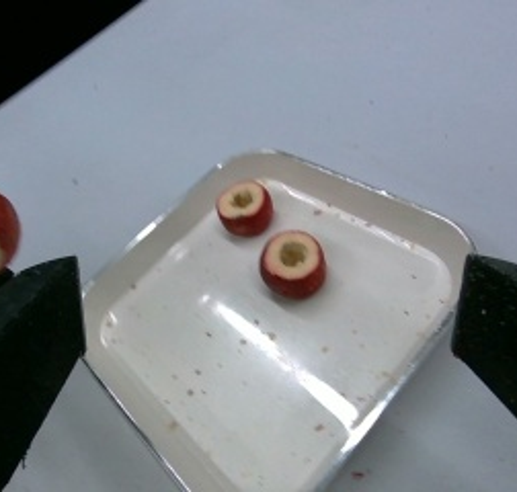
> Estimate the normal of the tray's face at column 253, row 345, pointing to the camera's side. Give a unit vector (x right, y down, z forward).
x=-0.27, y=-0.60, z=-0.75
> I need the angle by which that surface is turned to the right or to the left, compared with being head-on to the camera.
to the left by 18 deg
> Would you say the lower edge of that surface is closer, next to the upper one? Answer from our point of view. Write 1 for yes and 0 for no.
1
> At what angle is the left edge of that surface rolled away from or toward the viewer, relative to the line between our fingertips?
away from the viewer by 19 deg
